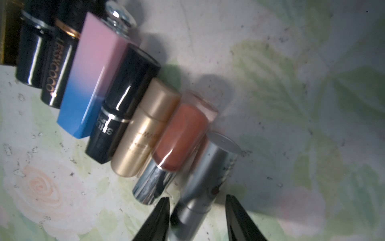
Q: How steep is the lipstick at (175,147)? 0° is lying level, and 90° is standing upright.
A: 3°
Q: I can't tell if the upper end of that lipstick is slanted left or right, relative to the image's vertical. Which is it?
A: right
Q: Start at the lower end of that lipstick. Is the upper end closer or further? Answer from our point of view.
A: closer
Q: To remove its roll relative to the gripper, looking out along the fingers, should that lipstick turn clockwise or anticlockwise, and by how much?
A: turn it anticlockwise by 34°
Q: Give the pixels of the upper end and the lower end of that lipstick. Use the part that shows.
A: (206,101) and (140,202)
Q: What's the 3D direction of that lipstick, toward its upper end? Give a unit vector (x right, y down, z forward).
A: (0.55, -0.79, -0.25)
